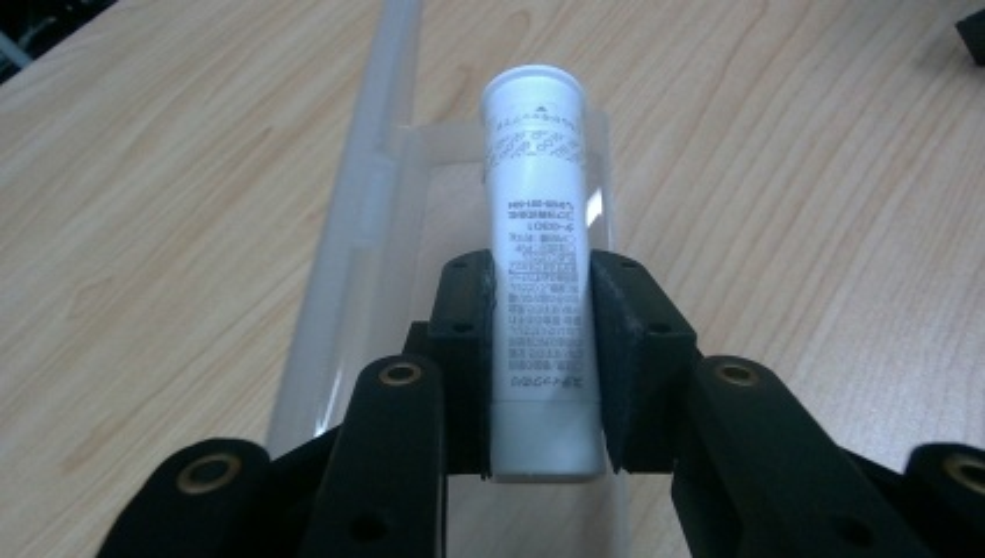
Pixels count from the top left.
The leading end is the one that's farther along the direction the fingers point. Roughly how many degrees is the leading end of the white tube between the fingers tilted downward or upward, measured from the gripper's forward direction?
Upward by 50°
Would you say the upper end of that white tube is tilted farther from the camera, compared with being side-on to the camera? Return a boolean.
True
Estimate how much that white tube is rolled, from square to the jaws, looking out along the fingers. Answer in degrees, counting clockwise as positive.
-1
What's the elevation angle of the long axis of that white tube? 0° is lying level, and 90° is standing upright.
6°
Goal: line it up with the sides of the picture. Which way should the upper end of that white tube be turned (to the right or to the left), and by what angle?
Turn it to the right by 3°
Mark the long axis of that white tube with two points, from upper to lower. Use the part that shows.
(x=531, y=65) and (x=550, y=480)
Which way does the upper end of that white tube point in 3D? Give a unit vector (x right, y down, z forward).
(-0.01, -0.93, 0.37)
